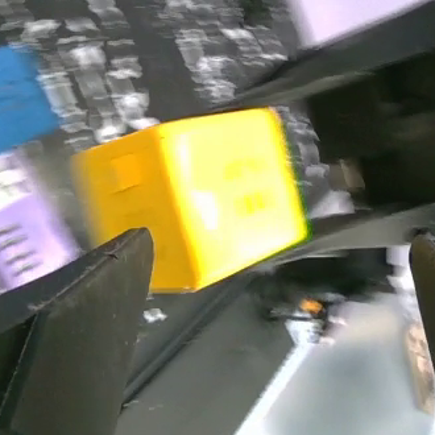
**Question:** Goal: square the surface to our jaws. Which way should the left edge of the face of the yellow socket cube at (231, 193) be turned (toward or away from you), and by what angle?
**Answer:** turn it away from me by 47 degrees

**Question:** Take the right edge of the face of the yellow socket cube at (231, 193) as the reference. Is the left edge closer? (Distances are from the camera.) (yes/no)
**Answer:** yes

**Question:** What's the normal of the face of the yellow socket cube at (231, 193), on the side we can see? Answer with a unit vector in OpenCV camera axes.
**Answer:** x=0.64, y=-0.08, z=-0.76

